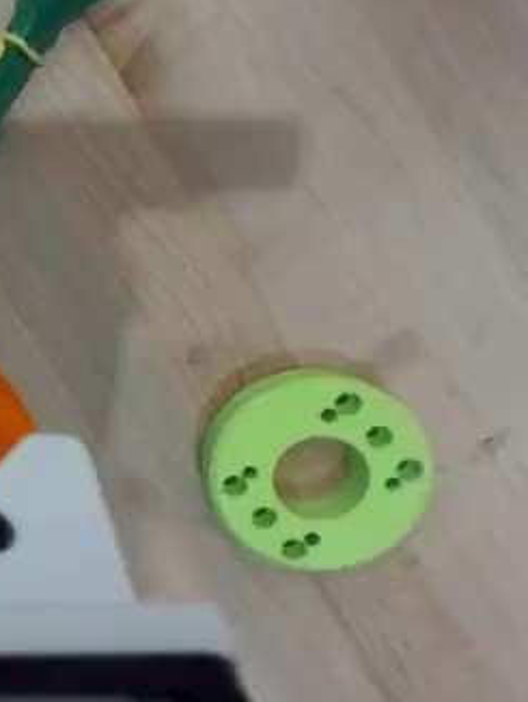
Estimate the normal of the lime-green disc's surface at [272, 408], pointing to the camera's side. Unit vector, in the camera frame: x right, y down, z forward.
x=0.27, y=0.27, z=-0.93
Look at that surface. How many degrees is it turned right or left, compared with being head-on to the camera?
16 degrees right
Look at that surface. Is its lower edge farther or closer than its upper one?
farther
